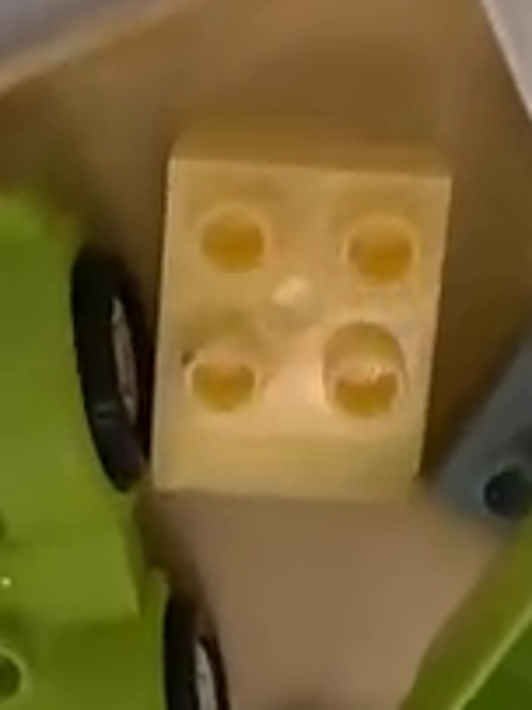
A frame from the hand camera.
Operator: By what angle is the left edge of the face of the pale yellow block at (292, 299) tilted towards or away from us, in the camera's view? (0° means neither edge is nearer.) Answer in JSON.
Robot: {"direction": "towards", "degrees": 2}
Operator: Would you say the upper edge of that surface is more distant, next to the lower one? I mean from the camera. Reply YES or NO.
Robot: NO
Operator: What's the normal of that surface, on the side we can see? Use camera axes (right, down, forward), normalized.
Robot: [0.01, 0.36, -0.93]
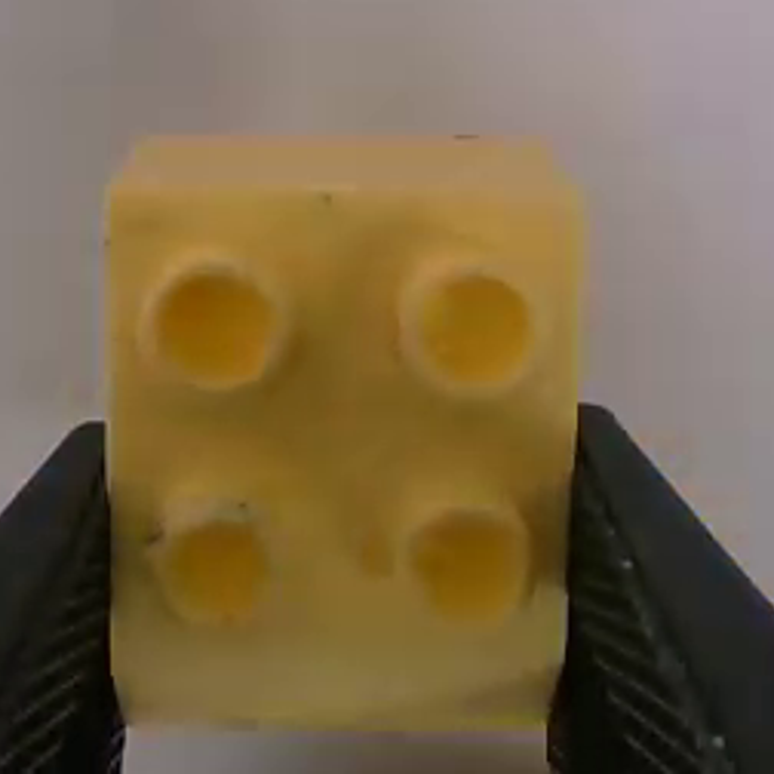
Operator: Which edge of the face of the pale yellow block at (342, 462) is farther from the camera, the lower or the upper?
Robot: the lower edge
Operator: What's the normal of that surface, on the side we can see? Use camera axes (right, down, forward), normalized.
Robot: [0.05, 0.33, -0.94]
